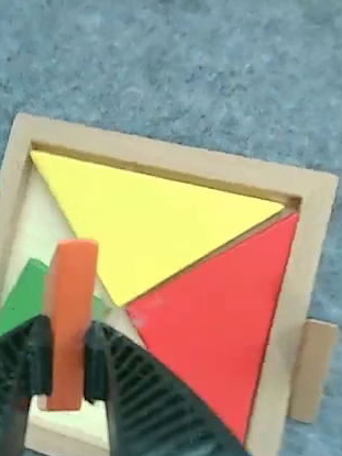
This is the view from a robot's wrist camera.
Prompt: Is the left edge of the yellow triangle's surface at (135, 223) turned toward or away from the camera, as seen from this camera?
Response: Away from the camera

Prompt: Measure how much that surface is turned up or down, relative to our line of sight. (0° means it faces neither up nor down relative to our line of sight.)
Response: Up by 7°

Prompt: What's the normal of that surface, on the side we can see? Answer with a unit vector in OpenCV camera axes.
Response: (-0.11, -0.12, -0.99)

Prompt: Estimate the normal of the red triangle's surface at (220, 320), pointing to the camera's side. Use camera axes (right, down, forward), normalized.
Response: (-0.11, -0.11, -0.99)

